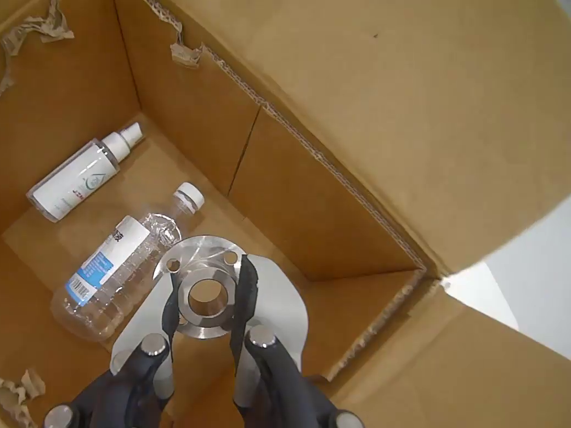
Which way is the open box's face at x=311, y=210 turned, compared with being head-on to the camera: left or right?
Left

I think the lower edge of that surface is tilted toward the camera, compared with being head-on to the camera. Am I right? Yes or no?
No

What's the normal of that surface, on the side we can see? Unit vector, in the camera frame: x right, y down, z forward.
x=-0.62, y=0.64, z=-0.44

